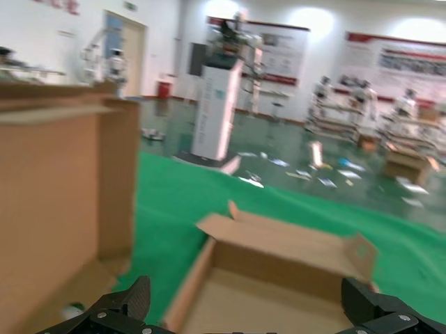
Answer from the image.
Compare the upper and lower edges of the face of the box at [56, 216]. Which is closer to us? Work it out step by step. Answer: Normal (right, down, forward): [0.96, 0.20, -0.19]
Result: Upper
